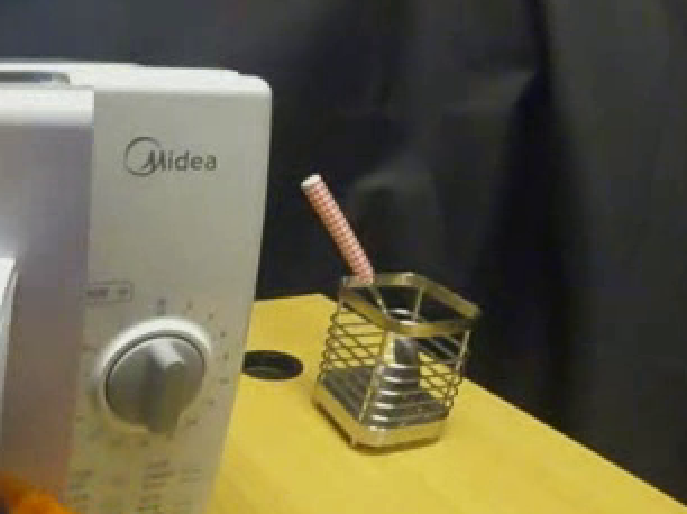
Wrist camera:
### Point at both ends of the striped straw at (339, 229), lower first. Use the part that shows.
(368, 283) and (308, 176)

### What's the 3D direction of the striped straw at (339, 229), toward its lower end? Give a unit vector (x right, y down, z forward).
[0.44, 0.86, 0.25]

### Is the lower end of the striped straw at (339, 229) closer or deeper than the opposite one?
deeper

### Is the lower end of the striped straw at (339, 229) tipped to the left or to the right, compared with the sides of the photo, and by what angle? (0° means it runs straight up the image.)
29° right

